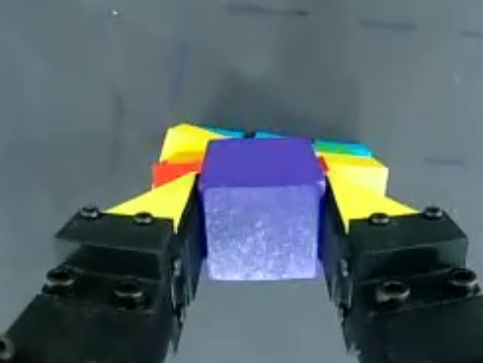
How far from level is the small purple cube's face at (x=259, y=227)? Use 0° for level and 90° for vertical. 18°
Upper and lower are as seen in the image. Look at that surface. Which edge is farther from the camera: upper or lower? Lower
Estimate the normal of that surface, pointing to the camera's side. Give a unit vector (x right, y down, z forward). [-0.03, 0.52, -0.85]
